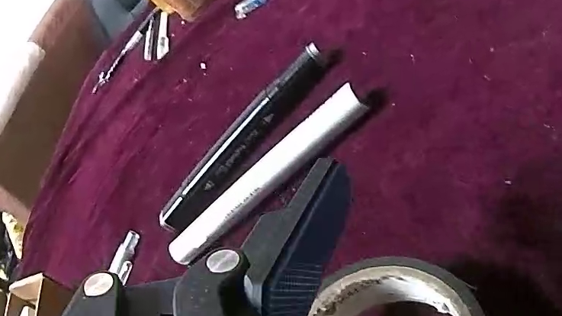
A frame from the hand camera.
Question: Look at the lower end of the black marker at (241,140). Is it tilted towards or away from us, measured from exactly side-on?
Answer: Away from us

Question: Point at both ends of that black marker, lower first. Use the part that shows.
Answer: (166,230) and (321,53)

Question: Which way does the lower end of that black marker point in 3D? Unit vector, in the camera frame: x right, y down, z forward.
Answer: (-0.65, 0.69, 0.33)

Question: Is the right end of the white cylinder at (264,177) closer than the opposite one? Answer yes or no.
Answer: Yes

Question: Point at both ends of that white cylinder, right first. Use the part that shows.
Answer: (359,96) and (173,259)

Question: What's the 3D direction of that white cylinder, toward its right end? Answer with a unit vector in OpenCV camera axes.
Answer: (0.68, -0.58, -0.45)

